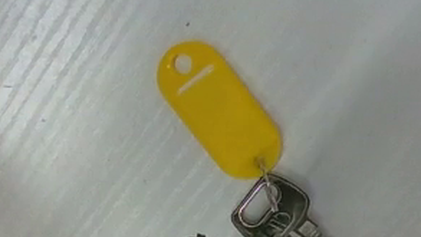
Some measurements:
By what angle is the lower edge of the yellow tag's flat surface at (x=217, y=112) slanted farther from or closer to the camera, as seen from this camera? Farther by 4 deg
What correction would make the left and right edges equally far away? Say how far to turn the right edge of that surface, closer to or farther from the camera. Turn it farther from the camera by 3 deg
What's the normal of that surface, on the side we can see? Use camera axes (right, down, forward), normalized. (-0.06, 0.07, -1.00)
